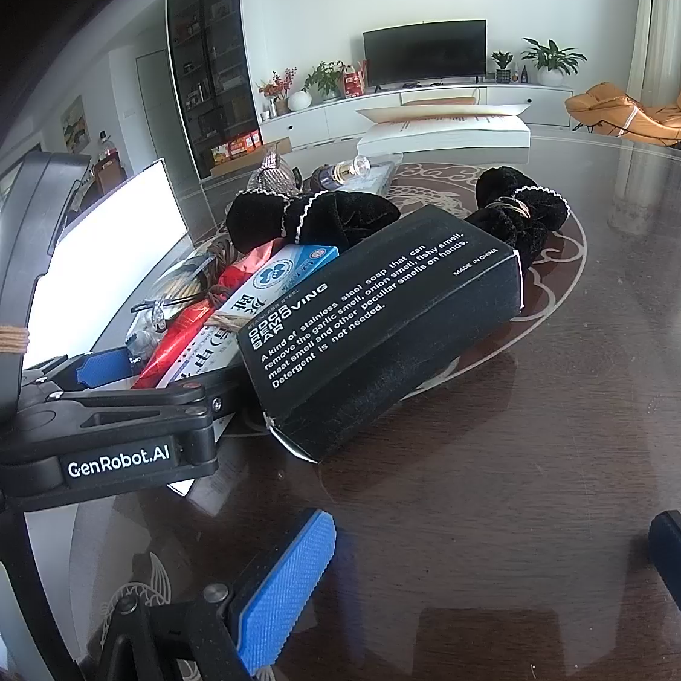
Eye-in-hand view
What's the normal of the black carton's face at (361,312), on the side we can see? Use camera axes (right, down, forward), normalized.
[-0.40, -0.61, -0.69]
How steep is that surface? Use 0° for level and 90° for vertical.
9 degrees.
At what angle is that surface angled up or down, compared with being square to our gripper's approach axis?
Up by 43 degrees.
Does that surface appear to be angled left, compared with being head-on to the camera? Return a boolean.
True
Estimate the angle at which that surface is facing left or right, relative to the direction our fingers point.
Left by 7 degrees.
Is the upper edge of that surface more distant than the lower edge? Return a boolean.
True
